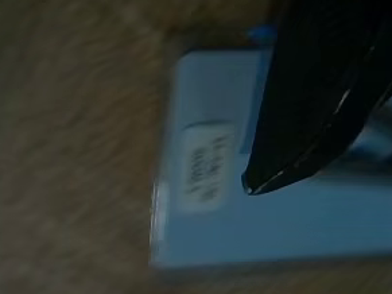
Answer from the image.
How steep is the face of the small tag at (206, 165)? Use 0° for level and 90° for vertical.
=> 2°.
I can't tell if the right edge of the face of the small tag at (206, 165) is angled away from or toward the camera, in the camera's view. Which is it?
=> Away from the camera.
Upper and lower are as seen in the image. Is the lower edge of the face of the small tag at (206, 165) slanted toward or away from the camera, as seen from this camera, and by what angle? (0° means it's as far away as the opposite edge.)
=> 26° away from the camera.
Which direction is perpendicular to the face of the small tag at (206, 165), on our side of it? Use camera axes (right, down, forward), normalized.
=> [0.30, 0.39, -0.87]
